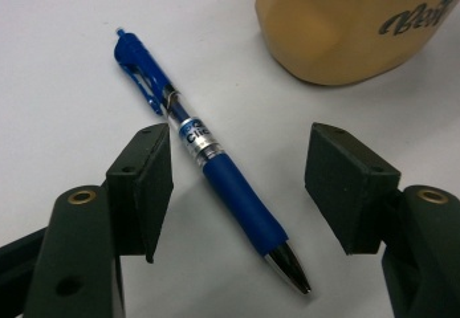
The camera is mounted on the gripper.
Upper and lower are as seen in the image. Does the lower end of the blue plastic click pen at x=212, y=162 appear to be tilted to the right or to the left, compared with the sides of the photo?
To the right.
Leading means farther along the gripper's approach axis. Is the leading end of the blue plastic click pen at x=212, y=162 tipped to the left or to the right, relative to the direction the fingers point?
To the left.
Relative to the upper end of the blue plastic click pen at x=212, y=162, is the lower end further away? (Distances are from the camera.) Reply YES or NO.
NO
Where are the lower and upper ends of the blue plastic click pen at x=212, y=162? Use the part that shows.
x=309, y=291 and x=115, y=32
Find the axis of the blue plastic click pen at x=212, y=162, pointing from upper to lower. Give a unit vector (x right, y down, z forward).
x=0.57, y=0.72, z=-0.41
